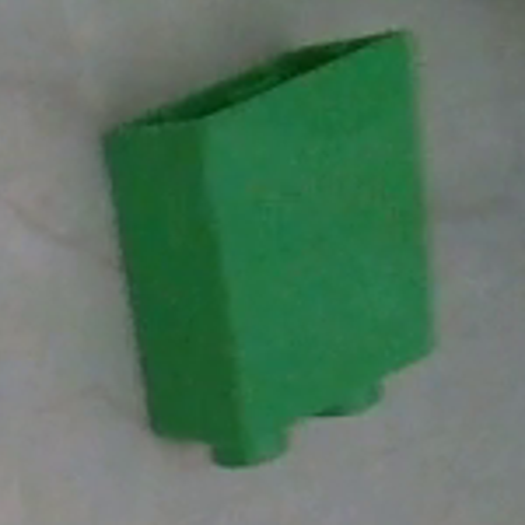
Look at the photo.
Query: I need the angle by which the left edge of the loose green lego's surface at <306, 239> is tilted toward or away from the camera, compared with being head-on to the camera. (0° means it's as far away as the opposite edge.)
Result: 48 degrees toward the camera
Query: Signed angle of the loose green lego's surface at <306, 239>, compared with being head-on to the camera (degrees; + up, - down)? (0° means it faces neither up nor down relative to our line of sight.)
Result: -3
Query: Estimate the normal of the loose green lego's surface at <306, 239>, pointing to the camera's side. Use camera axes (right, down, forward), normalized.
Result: [0.72, 0.04, -0.69]
